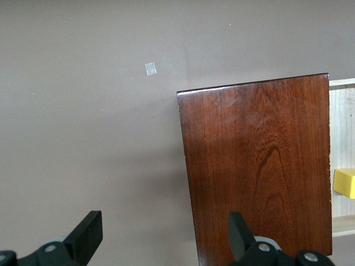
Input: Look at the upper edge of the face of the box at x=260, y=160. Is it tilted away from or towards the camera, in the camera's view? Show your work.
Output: Normal (right, down, forward): x=0.01, y=0.14, z=-0.99
Result: towards the camera
